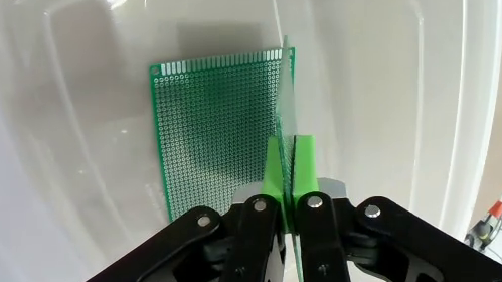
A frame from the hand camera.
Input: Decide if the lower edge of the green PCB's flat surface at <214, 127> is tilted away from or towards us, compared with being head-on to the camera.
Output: Away from us.
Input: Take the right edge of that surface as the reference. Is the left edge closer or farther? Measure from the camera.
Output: Closer.
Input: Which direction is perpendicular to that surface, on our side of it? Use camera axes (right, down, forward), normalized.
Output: x=0.43, y=0.44, z=-0.79
